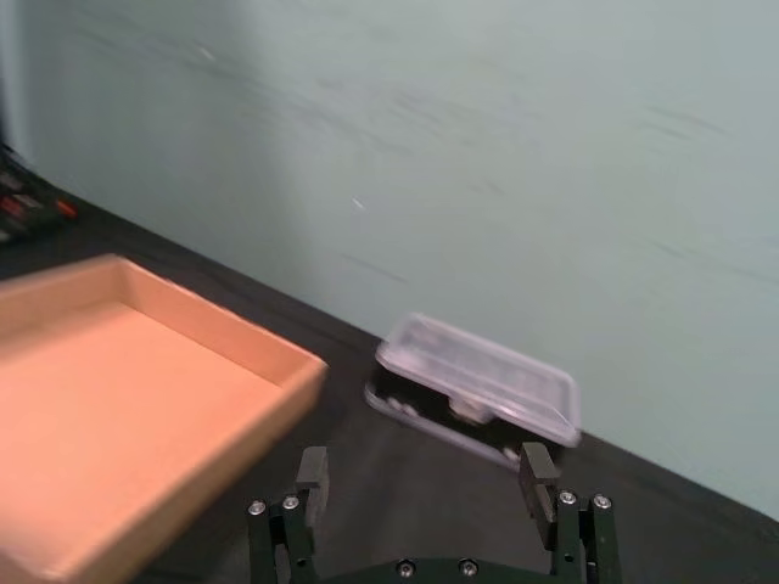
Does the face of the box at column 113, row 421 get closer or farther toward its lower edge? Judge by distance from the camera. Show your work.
Normal (right, down, forward): (0.29, -0.86, -0.42)
Result: Closer.
